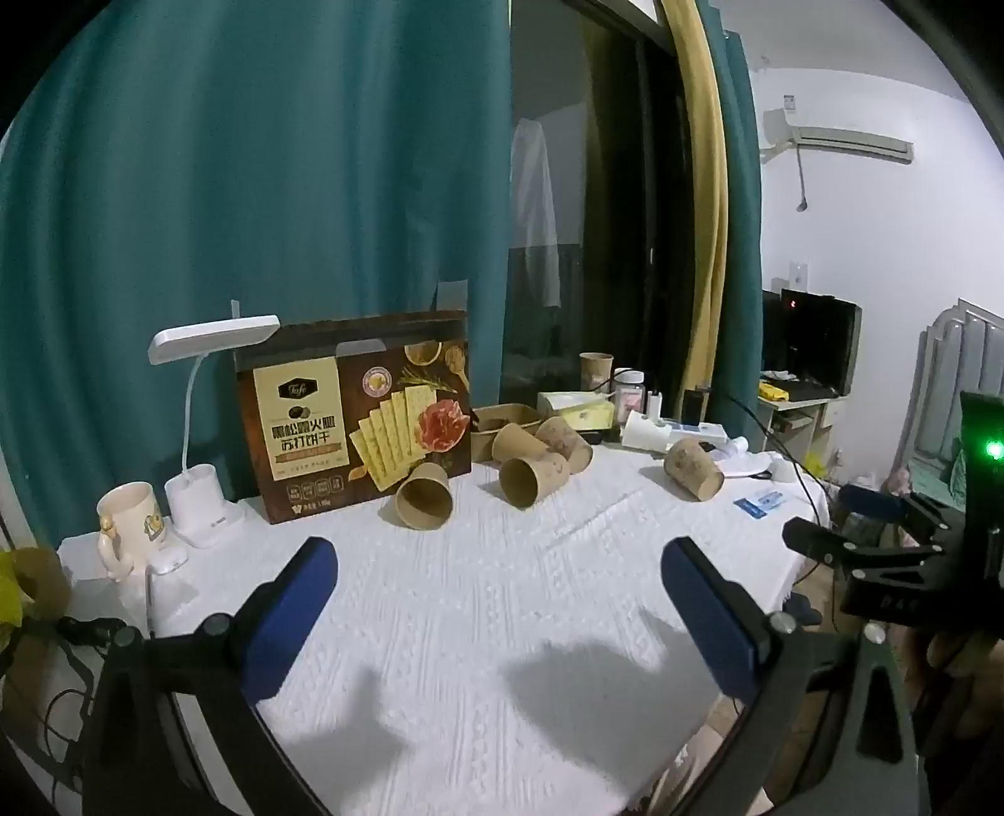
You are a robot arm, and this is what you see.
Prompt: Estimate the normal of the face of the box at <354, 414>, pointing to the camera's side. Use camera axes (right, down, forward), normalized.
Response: (0.57, 0.24, -0.78)

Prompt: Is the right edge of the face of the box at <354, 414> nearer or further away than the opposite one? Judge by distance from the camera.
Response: further away

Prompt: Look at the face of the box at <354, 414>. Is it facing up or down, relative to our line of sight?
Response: down

